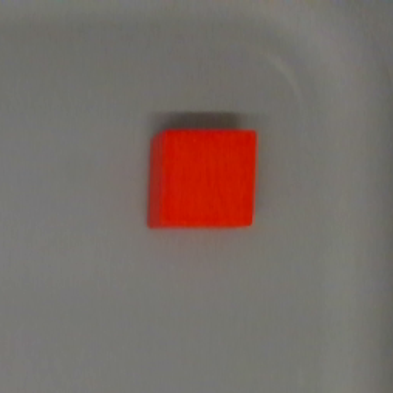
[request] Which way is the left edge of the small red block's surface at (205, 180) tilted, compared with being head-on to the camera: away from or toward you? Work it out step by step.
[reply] Normal (right, down, forward): (0.30, -0.09, -0.95)
Result: toward
